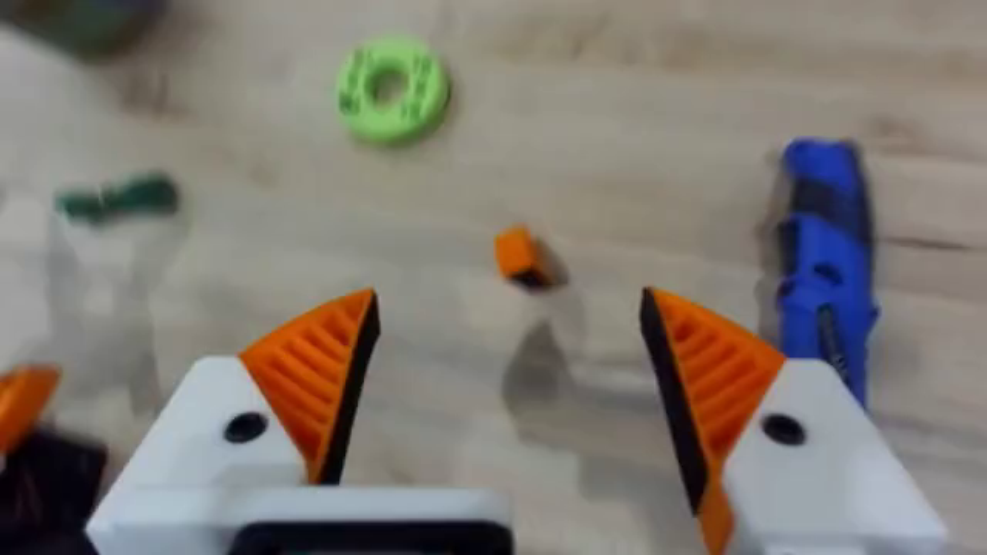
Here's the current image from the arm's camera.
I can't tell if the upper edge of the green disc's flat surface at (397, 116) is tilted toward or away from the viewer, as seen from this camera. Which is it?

away from the viewer

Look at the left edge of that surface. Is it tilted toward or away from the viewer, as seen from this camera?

away from the viewer

